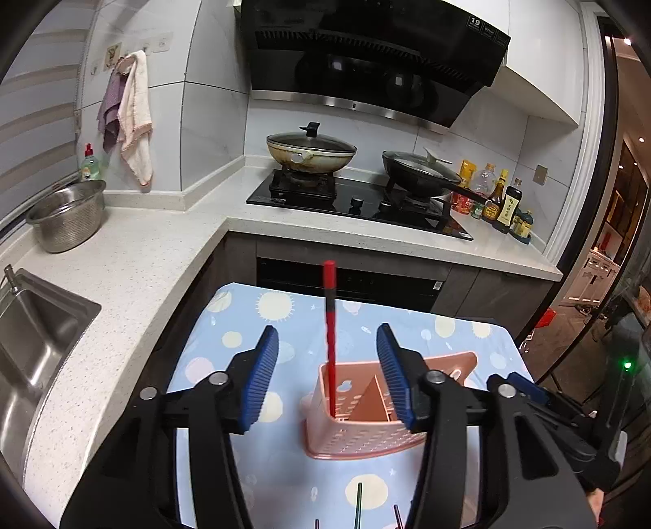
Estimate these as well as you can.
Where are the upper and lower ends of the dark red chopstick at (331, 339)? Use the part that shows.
(329, 260) and (332, 417)
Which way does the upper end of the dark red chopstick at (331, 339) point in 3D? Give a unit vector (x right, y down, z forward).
(-0.03, -0.96, -0.28)
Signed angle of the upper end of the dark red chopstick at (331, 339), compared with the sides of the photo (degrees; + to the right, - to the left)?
-1
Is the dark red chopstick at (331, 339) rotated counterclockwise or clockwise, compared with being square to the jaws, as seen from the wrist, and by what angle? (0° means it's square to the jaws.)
2° CCW.
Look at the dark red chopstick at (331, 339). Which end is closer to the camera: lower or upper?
Upper.
